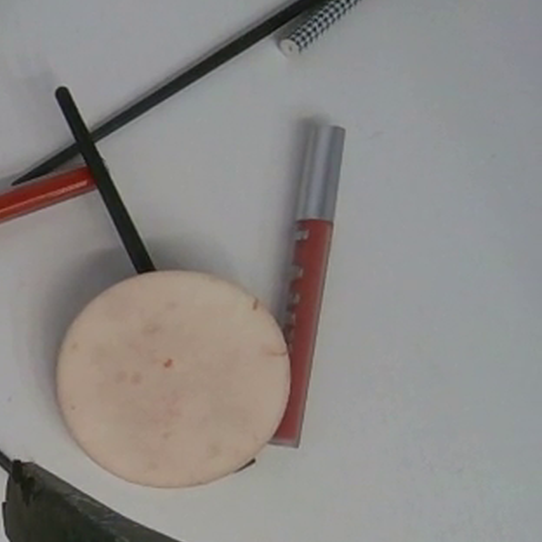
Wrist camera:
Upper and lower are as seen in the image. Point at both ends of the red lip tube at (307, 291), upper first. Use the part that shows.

(324, 125) and (291, 447)

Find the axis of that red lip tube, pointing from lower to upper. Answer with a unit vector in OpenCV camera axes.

[0.05, -0.97, 0.24]

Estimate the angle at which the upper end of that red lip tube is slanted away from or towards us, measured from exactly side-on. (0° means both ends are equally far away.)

away by 13 degrees

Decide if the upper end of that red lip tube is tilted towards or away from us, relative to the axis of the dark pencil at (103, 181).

away

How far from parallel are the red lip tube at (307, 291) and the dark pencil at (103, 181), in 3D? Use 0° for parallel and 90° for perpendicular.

32 degrees

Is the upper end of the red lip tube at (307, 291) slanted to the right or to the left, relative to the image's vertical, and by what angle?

right by 6 degrees

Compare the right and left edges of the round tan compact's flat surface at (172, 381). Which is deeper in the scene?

right

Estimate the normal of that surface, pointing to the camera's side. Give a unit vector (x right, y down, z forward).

[0.33, -0.03, -0.94]

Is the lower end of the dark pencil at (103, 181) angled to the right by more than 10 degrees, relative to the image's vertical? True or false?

true

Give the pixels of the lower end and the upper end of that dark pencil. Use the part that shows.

(147, 273) and (59, 88)

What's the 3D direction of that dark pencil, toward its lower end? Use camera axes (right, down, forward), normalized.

[0.40, 0.91, 0.08]

